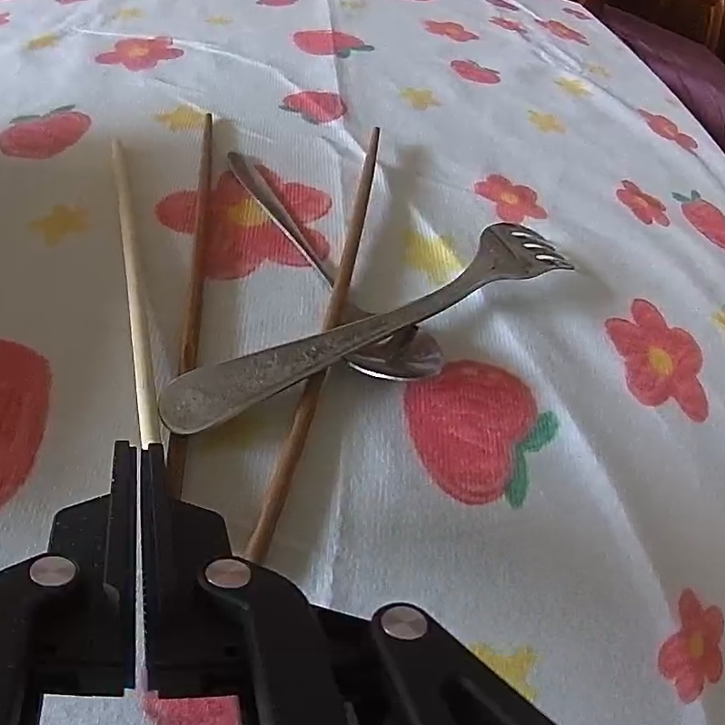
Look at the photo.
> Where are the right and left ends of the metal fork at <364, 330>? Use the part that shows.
<557, 230> and <163, 422>
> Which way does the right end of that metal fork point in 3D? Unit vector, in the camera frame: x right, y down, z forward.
x=0.81, y=-0.39, z=0.43
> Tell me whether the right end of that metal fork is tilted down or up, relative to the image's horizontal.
up
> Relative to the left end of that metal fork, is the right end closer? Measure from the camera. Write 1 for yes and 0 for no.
0
